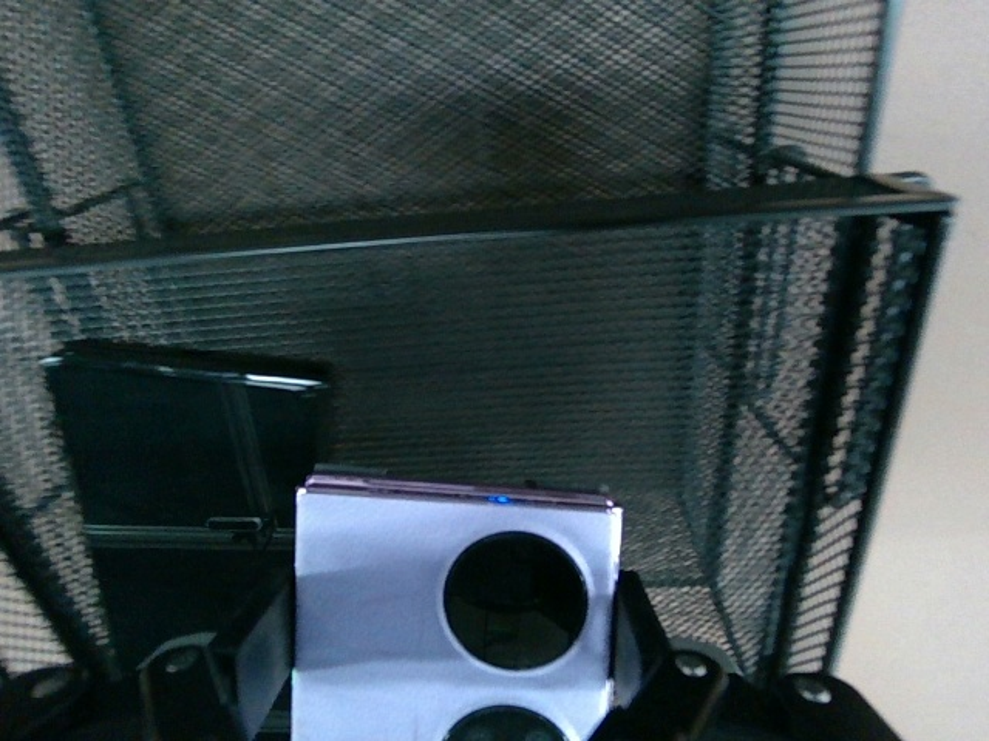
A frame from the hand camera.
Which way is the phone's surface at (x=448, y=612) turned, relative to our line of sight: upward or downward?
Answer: downward
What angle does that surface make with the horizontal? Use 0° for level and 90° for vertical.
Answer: 21 deg
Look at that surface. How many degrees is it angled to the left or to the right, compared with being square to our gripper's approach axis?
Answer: 3 deg to the left
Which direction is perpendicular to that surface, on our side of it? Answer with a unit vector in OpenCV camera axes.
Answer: [-0.05, 0.09, -0.99]
